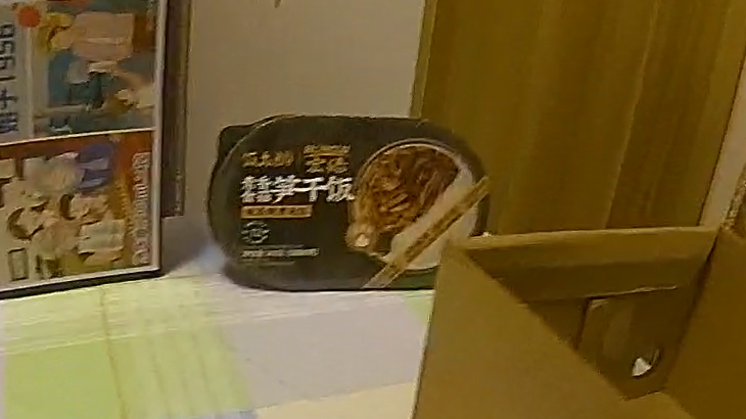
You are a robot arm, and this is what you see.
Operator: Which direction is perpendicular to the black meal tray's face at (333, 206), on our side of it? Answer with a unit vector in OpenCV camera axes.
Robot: (0.28, 0.12, -0.95)
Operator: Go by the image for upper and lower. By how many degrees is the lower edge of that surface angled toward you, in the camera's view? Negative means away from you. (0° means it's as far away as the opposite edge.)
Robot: -7
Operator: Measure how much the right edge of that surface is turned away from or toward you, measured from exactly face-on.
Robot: Away by 13°.
